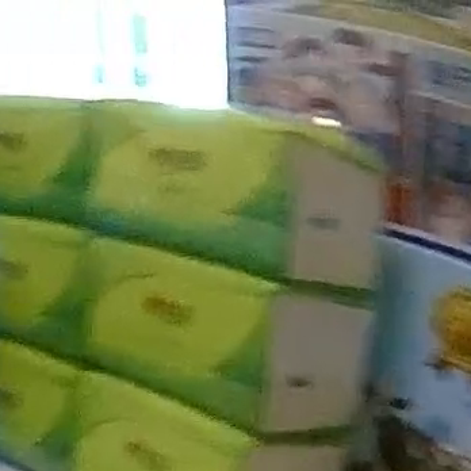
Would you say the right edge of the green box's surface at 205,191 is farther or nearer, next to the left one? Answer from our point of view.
nearer
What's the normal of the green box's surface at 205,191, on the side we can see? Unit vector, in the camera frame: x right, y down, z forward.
x=-0.61, y=-0.05, z=-0.79
